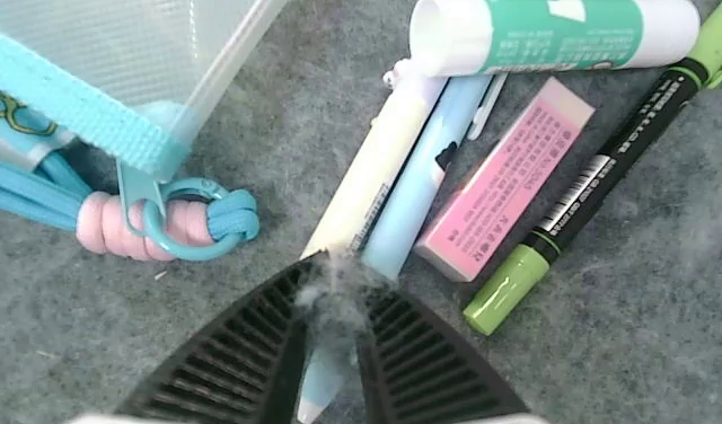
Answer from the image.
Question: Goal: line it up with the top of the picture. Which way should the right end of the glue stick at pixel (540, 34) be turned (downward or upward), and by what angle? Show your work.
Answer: Ends: right (698, 32); left (405, 37)
Result: turn it 1 degree down

